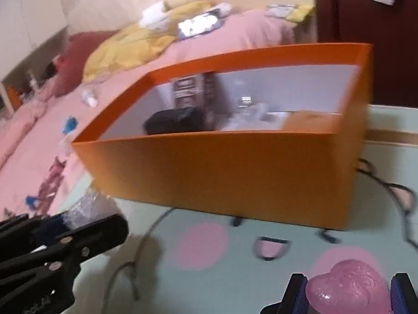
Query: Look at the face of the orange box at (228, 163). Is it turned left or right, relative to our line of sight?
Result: left
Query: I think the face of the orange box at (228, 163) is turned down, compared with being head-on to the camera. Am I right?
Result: yes
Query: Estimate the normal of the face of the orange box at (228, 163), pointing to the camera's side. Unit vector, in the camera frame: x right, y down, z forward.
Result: (-0.45, 0.66, -0.60)
